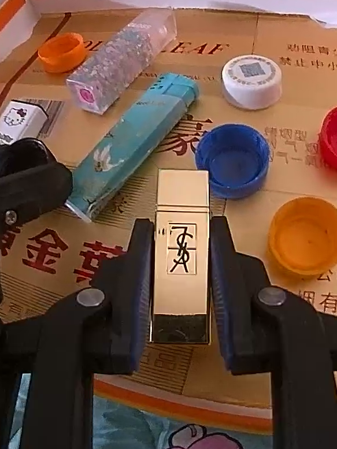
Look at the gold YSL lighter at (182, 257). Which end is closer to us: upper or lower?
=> Lower
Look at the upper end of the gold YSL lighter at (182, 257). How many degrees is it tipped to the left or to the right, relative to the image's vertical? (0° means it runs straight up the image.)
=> 2 degrees right
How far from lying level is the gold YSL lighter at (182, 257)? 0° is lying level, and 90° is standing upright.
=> 9 degrees
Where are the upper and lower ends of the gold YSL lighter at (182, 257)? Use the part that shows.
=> (185, 170) and (179, 344)
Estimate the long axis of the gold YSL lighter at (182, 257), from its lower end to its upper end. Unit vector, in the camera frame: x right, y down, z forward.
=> x=0.05, y=-0.96, z=0.26
